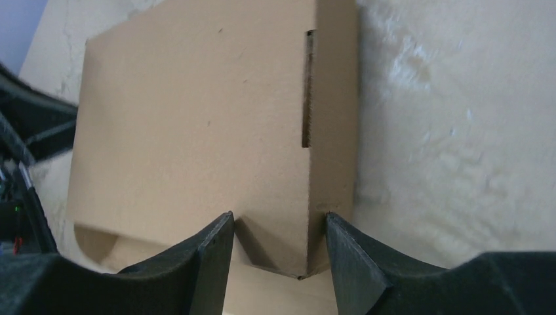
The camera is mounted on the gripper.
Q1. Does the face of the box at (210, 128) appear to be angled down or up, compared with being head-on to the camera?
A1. up

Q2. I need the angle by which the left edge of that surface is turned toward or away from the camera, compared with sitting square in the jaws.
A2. 32 degrees away

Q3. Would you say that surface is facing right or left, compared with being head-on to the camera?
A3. left

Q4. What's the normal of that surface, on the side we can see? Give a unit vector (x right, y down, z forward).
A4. x=-0.54, y=-0.11, z=-0.83

